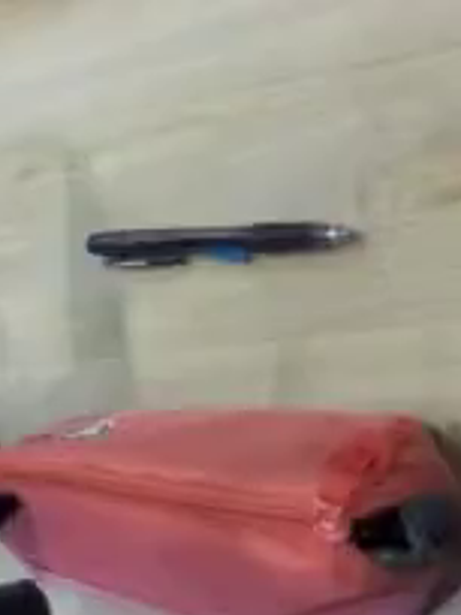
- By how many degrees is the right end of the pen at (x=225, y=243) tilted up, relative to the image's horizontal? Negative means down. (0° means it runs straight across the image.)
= 3
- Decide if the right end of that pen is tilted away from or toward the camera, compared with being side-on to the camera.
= Toward the camera.
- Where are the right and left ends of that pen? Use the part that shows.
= (x=360, y=235) and (x=89, y=250)
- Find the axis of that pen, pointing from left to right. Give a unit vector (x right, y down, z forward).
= x=0.79, y=-0.02, z=-0.61
